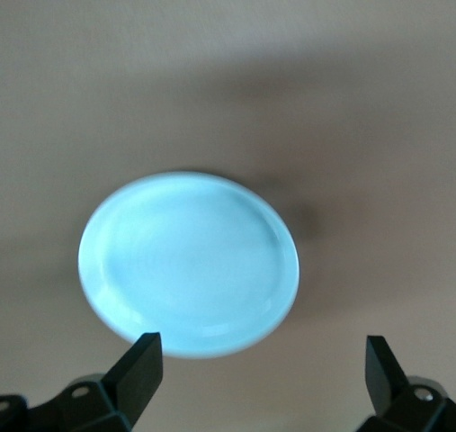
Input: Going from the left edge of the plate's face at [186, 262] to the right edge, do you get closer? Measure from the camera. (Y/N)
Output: Y
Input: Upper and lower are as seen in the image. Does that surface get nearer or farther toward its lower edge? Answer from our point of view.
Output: farther
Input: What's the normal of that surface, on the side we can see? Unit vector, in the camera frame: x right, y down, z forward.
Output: (-0.07, 0.42, -0.90)
